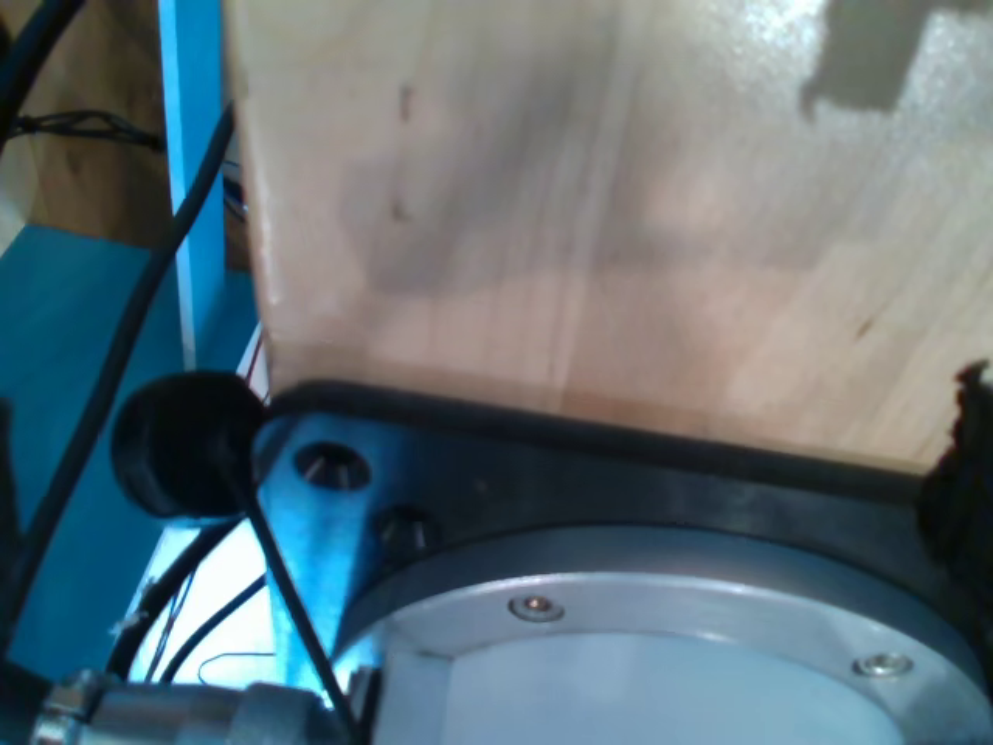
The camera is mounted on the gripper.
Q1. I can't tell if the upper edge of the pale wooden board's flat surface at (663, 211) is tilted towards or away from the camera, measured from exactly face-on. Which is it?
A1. Towards the camera.

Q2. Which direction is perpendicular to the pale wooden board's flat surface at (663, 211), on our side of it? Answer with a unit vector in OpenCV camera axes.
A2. x=-0.11, y=0.70, z=-0.71

